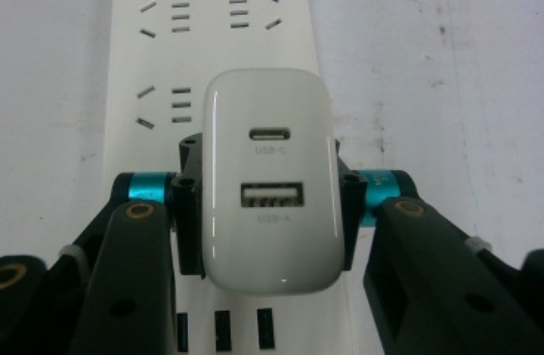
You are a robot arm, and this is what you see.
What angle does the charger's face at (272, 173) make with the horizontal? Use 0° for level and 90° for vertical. 4°
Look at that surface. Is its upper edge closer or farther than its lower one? Farther
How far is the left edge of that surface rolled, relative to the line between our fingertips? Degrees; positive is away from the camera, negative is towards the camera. -1
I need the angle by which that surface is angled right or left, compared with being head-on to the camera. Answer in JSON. {"direction": "right", "degrees": 9}
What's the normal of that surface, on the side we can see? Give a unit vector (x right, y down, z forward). [0.15, -0.23, -0.96]
